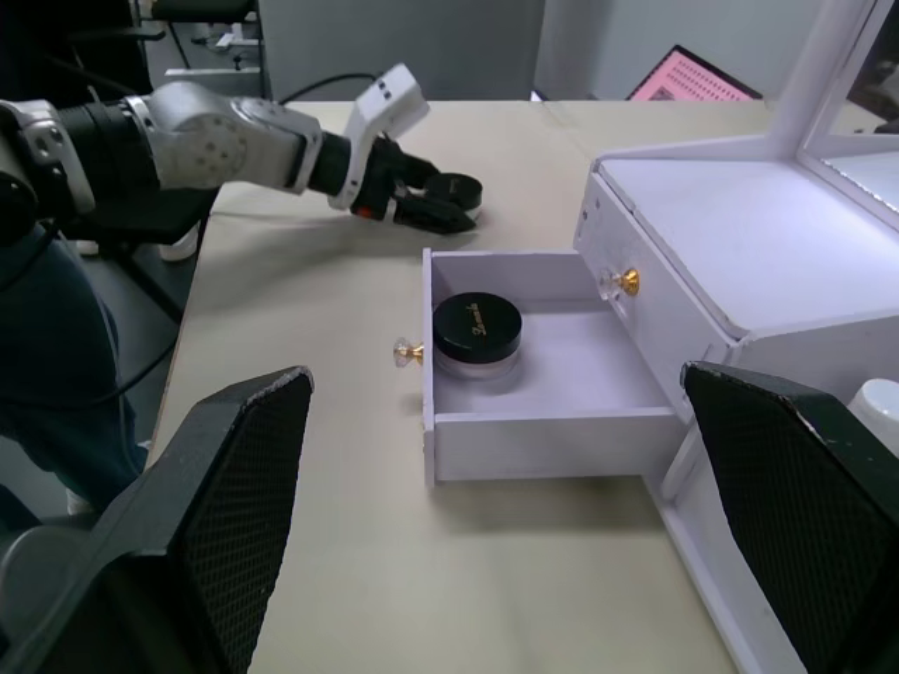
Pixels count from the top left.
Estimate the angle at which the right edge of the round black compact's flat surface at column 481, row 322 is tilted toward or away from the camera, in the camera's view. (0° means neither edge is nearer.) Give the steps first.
Normal (right, down, forward): x=0.01, y=-0.70, z=-0.71
Result: Away from the camera by 4°
